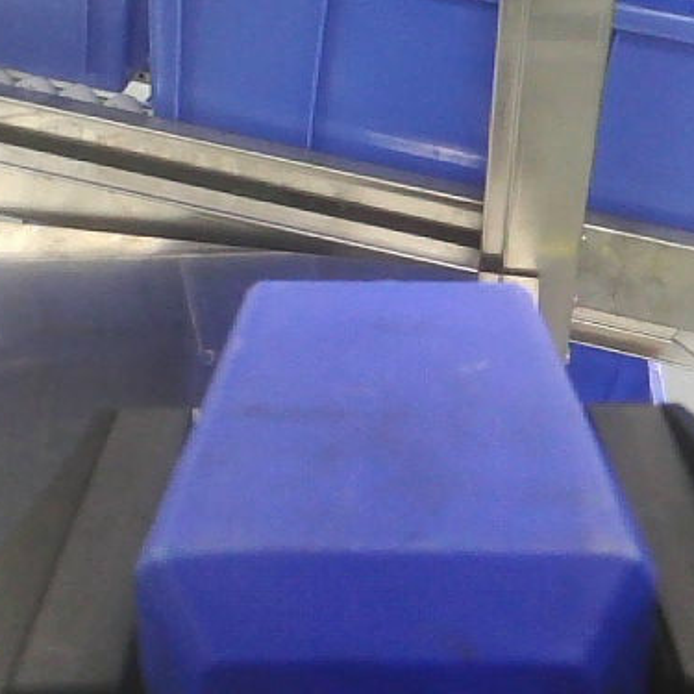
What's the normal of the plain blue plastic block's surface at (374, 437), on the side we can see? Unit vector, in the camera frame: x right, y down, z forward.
x=-0.04, y=-0.87, z=-0.49
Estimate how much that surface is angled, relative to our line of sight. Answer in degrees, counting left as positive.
2
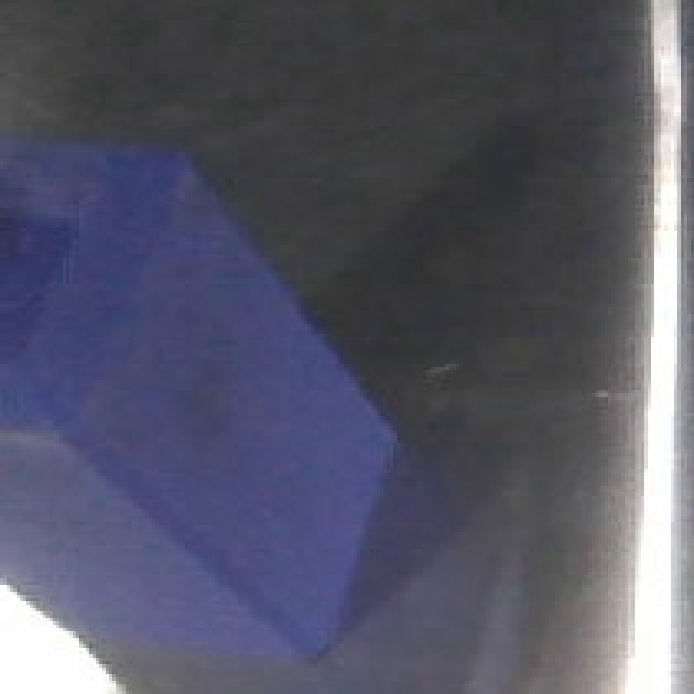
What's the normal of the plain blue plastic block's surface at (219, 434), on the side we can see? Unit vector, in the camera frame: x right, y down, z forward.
x=0.85, y=-0.01, z=-0.53
